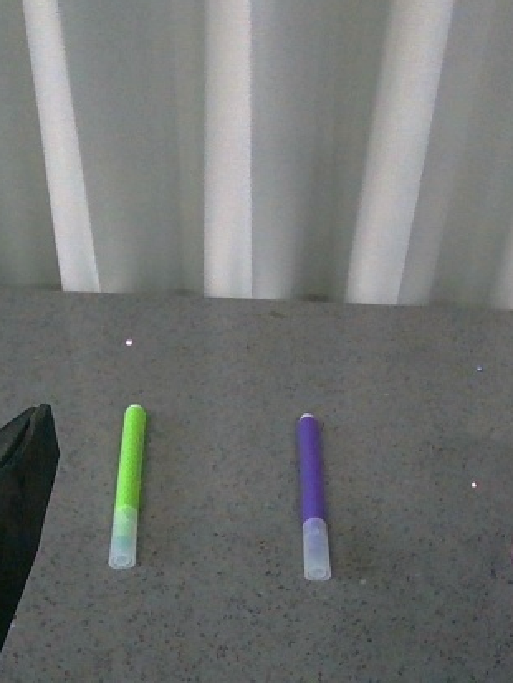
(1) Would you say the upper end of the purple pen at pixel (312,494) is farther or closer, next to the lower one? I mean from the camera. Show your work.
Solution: Ends: upper (305,414); lower (319,580)
Axis, lower to upper (right, down, forward): [0.01, -0.58, 0.81]
Result: Farther.
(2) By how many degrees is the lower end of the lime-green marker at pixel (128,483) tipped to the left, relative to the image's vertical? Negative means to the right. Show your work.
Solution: Ends: lower (121,568); upper (135,404)
Result: 5
